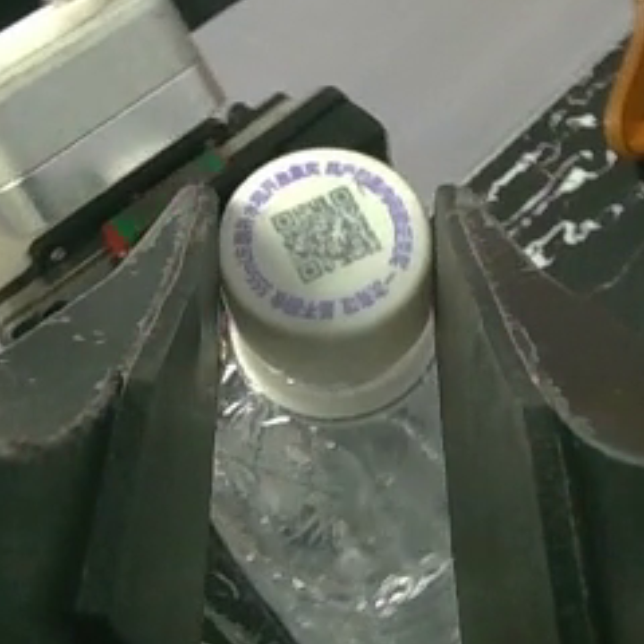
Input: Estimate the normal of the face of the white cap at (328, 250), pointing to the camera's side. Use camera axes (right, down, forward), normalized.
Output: (0.00, -0.36, -0.93)
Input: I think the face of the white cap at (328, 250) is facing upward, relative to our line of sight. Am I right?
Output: yep
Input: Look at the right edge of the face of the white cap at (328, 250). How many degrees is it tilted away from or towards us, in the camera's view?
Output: 0 degrees
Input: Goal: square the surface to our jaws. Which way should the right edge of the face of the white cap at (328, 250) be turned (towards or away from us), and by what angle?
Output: turn it towards us by 1 degree
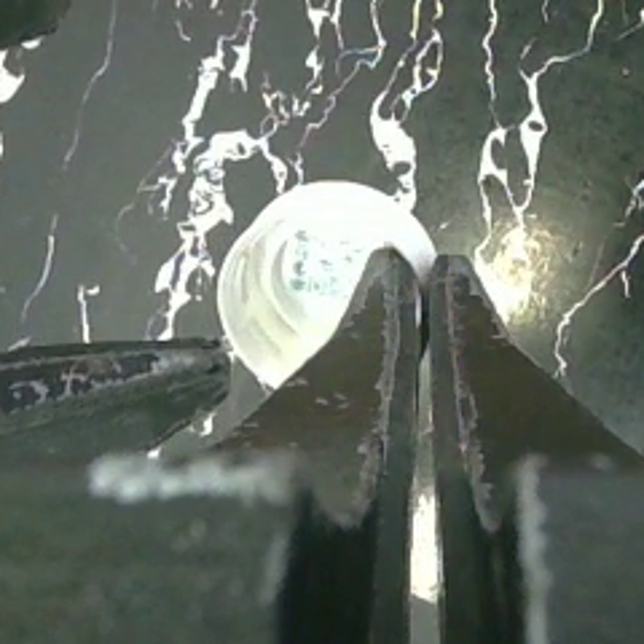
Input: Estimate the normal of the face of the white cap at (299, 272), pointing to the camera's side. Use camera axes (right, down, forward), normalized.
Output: (-0.21, 0.25, -0.94)
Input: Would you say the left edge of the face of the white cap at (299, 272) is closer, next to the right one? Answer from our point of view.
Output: nope
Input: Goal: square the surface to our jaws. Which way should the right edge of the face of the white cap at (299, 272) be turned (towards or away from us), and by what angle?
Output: turn it away from us by 6 degrees
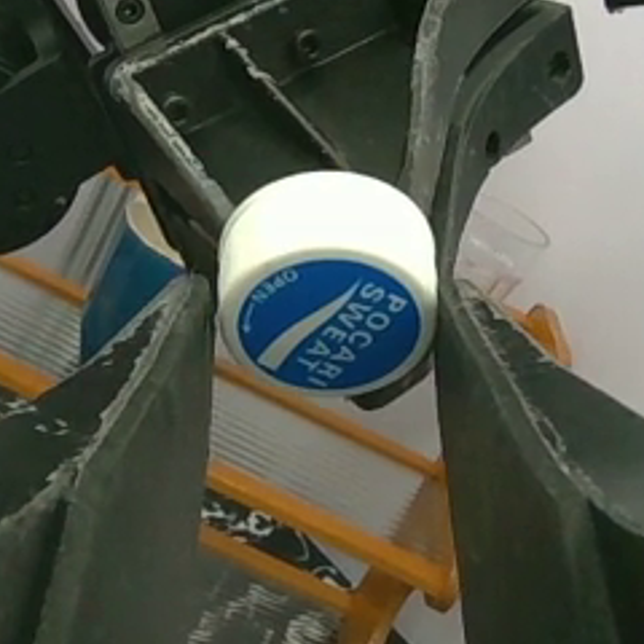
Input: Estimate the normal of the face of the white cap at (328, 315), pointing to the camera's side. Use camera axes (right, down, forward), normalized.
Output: (0.00, 0.68, -0.74)
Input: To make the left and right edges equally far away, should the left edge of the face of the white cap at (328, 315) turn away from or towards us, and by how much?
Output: turn it away from us by 1 degree
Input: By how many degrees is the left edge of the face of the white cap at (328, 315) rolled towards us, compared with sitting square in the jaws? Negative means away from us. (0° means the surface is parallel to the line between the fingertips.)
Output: 0
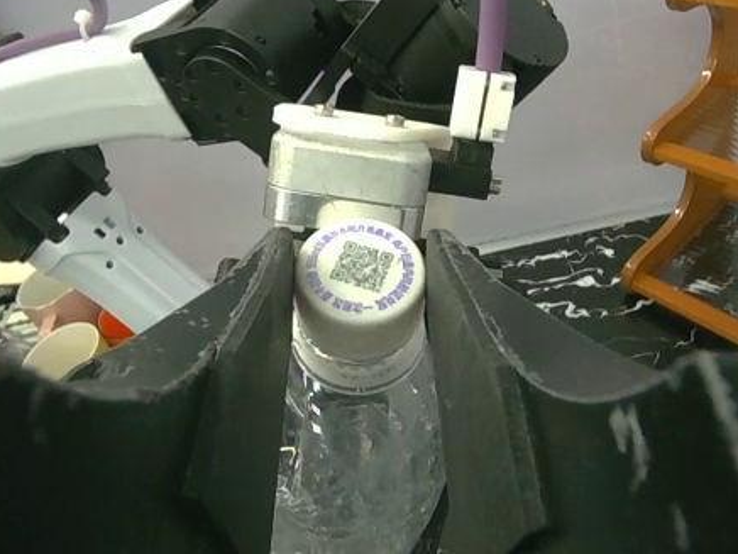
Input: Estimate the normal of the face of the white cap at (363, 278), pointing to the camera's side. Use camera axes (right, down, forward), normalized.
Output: (0.06, -0.51, -0.86)
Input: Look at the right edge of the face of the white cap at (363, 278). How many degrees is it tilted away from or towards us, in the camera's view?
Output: away by 4 degrees
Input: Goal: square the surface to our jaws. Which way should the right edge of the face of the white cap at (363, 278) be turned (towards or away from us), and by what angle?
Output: turn it towards us by 4 degrees
